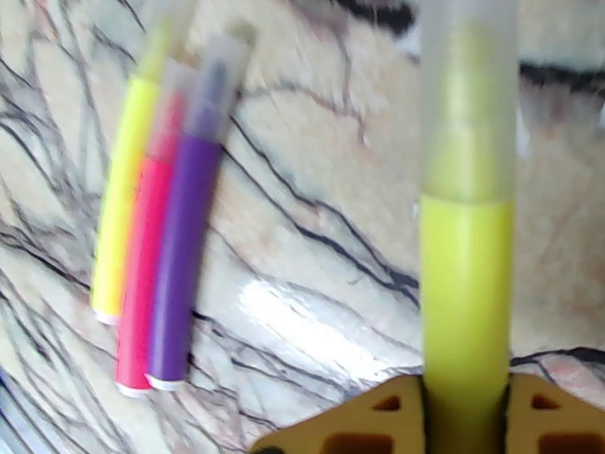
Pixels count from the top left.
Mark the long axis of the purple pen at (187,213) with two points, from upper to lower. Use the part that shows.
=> (229,34) and (167,391)
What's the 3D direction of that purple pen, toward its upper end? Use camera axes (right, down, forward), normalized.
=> x=0.22, y=-0.96, z=-0.16
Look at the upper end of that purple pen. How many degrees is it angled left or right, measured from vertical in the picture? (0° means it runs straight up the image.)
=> right by 10°
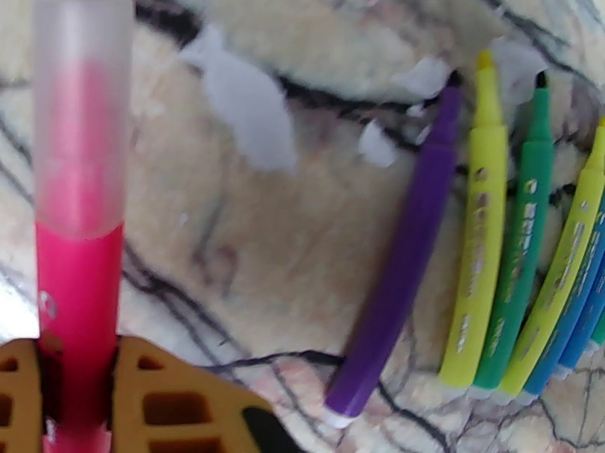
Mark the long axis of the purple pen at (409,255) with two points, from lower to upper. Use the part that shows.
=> (329,425) and (456,72)
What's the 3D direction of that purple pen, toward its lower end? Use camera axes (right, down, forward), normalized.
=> x=-0.32, y=0.95, z=0.06
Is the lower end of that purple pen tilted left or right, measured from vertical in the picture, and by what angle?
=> left by 20°
